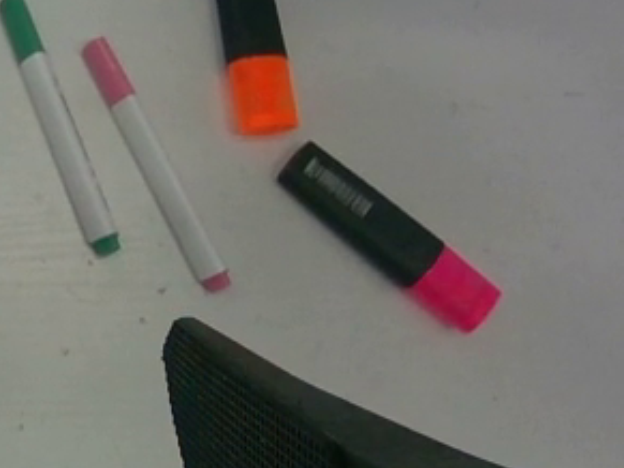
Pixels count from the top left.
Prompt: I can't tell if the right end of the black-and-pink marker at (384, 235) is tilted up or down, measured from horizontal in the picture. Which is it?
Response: down

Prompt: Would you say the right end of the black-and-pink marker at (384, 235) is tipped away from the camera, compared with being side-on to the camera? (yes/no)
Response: yes

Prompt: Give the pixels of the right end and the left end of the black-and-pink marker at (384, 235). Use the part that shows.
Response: (486, 319) and (291, 158)

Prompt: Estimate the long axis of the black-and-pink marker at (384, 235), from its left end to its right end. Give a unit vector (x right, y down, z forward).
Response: (0.73, 0.66, 0.19)

